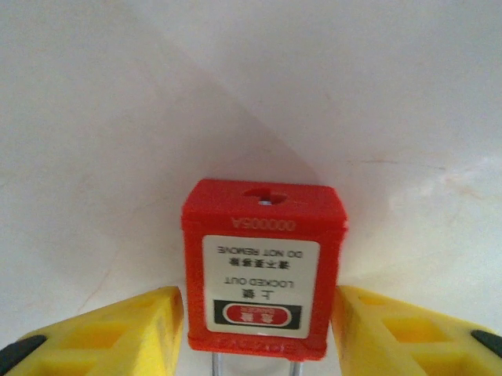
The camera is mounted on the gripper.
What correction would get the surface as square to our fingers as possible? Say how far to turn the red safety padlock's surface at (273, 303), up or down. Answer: turn it 2 degrees down
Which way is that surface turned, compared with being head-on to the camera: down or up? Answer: down
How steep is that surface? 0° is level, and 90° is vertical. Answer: 2 degrees
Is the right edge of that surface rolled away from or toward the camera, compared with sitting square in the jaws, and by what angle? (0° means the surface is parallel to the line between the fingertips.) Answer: 2 degrees toward the camera
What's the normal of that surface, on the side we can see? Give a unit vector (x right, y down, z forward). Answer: [-0.05, 0.40, -0.91]
